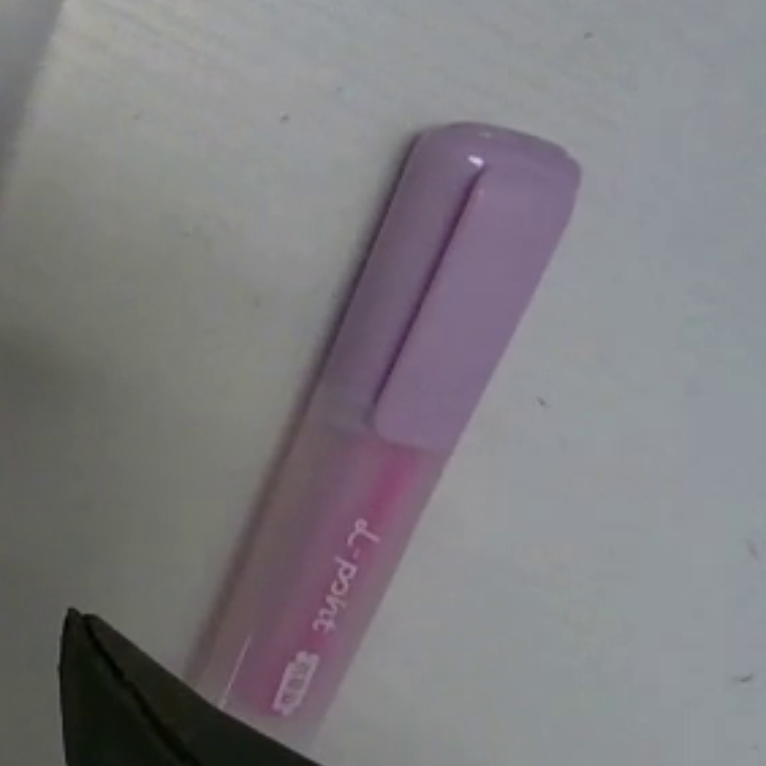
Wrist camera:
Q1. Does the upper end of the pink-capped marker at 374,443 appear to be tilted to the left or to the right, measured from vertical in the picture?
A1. To the right

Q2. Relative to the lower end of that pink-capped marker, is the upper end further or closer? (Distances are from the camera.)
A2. Closer

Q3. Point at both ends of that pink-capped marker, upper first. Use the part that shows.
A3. 519,133 and 245,717

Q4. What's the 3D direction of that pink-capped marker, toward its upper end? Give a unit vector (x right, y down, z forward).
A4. x=0.36, y=-0.89, z=-0.27

